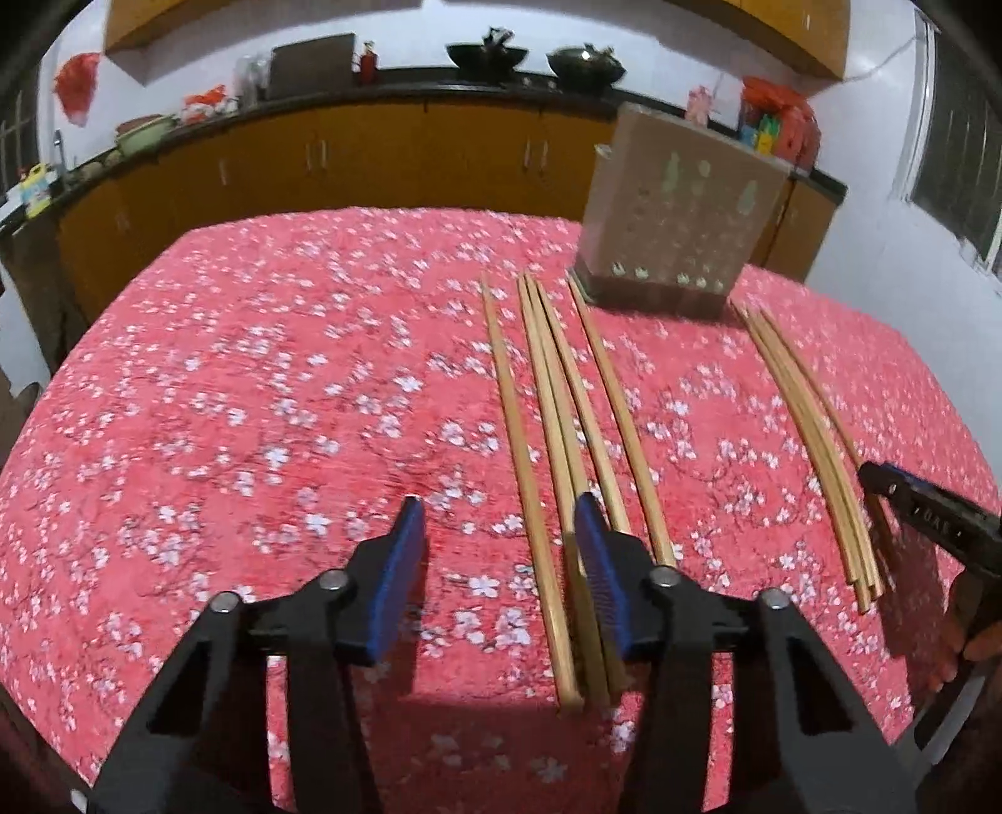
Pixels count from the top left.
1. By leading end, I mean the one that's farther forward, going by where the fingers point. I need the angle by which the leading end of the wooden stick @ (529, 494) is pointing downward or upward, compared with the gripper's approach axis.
Up by 33°
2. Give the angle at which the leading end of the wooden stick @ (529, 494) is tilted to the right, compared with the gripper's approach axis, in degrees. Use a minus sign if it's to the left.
-9
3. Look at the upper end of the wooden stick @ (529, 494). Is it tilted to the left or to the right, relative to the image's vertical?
Left
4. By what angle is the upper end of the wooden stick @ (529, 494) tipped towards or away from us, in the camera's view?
Away by 40°
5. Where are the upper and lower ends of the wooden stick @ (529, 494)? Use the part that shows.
(483, 276) and (572, 710)
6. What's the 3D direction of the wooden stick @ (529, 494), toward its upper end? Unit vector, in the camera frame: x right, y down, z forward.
(-0.14, -0.74, 0.66)
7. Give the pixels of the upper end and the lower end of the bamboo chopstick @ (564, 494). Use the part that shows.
(520, 276) and (596, 711)
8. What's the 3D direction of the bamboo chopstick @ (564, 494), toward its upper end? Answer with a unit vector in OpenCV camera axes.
(-0.07, -0.76, 0.64)
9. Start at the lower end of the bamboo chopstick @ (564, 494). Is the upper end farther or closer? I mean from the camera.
Farther
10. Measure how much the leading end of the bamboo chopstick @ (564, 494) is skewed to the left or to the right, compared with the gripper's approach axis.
Left by 5°
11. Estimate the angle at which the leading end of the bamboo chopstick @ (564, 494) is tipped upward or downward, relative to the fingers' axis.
Up by 34°
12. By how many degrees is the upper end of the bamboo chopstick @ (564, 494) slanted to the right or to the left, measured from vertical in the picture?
Left by 10°
